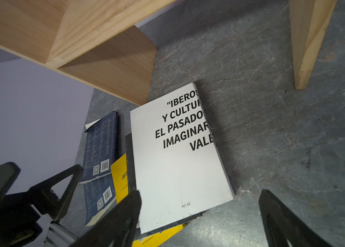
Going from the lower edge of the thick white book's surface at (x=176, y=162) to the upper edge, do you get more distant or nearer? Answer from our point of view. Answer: More distant.
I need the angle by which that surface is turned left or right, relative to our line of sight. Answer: 24 deg left.
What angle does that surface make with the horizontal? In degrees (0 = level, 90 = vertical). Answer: 15 deg.
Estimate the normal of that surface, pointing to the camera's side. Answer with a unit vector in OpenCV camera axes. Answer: [-0.42, -0.37, -0.83]
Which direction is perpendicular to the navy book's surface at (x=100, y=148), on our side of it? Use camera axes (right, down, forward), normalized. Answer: [-0.52, -0.32, -0.79]
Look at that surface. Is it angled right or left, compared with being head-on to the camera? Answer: Left.
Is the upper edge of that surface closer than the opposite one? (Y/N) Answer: N
